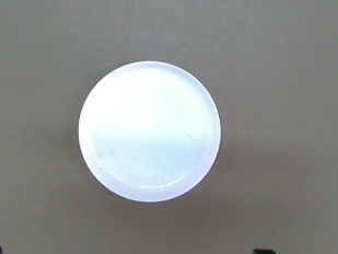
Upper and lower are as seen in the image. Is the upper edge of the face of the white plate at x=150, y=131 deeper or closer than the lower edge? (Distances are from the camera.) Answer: Closer
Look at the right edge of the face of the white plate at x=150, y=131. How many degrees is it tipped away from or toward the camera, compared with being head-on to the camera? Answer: Toward by 3°
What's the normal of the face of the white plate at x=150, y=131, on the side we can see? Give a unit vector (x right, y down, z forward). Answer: (-0.01, 0.15, -0.99)
